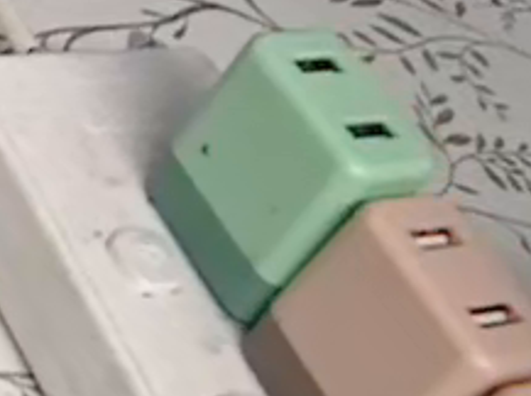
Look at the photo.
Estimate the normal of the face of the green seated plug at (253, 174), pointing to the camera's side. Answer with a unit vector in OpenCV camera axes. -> [-0.66, 0.08, -0.75]
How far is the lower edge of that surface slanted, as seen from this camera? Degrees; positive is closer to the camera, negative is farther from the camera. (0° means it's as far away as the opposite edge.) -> -5
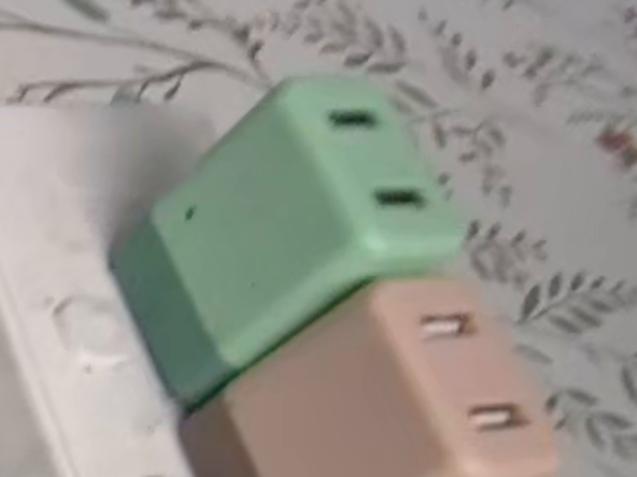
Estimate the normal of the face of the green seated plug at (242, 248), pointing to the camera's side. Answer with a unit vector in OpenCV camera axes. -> [-0.63, -0.04, -0.77]
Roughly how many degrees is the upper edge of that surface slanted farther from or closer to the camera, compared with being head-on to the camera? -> Farther from the camera by 2 deg.
